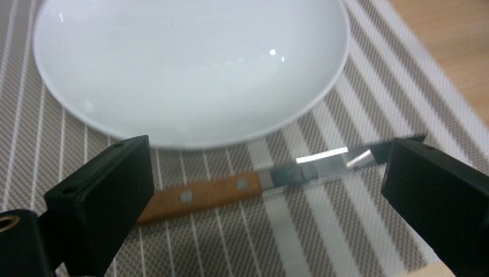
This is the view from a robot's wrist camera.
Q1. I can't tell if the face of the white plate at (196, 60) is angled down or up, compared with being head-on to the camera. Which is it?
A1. up

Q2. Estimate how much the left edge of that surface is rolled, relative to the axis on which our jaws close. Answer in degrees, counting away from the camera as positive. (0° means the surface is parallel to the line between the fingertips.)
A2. -2

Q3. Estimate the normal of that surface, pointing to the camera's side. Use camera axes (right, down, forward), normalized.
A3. (0.04, -0.44, -0.90)

